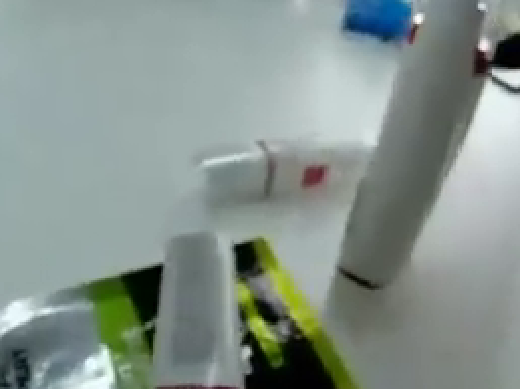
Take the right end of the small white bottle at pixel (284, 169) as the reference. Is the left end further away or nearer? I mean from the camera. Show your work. Ends: left (200, 180); right (369, 160)
Axis, right to left (right, down, forward): [-0.94, 0.13, -0.30]
Result: Nearer.
